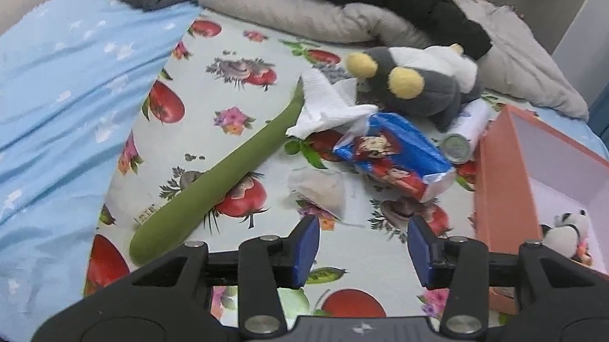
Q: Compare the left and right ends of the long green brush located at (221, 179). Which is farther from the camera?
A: right
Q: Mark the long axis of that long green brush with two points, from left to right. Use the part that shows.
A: (133, 261) and (315, 100)
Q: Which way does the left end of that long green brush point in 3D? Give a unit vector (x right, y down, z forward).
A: (-0.48, 0.54, -0.69)
